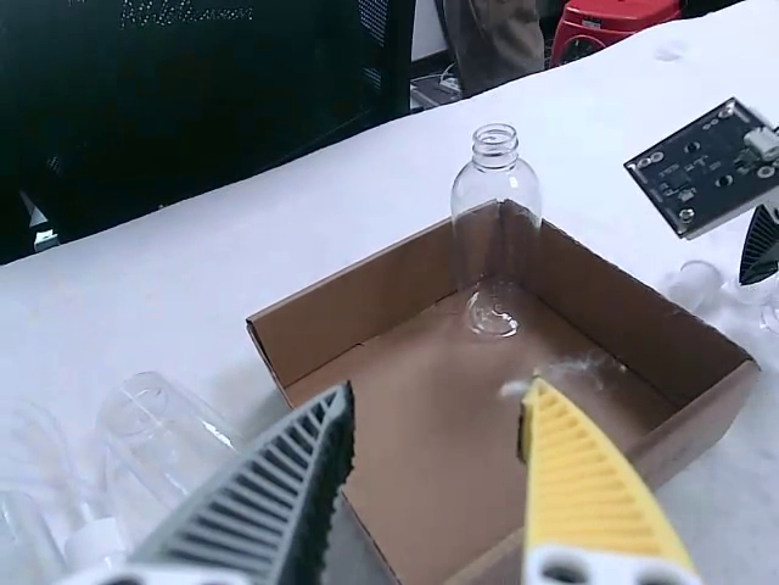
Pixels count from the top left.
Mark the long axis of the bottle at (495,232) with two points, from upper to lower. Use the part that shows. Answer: (500,123) and (490,336)
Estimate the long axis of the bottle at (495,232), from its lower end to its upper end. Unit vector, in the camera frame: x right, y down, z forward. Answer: x=-0.11, y=-0.67, z=-0.74
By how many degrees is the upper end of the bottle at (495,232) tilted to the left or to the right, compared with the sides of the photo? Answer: right by 3 degrees
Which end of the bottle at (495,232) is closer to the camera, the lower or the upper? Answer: upper
